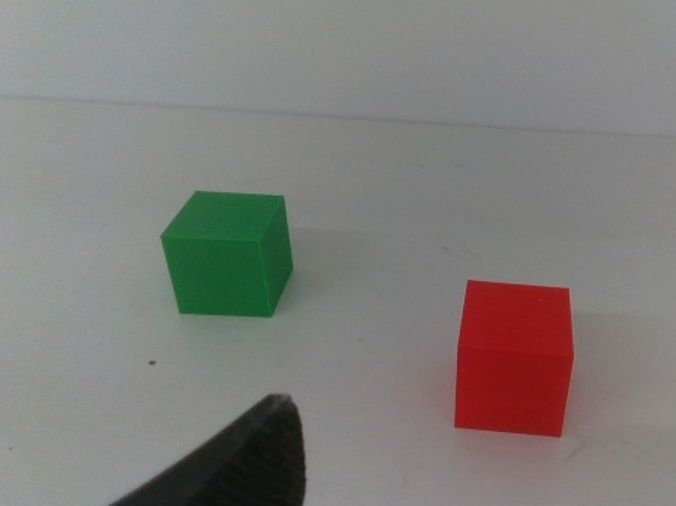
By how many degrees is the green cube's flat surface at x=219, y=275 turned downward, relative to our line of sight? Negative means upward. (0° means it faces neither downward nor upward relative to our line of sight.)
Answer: 34
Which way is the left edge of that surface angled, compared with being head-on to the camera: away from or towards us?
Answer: away from us
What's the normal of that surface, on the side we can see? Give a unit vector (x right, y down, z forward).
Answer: (-0.10, 0.51, -0.85)
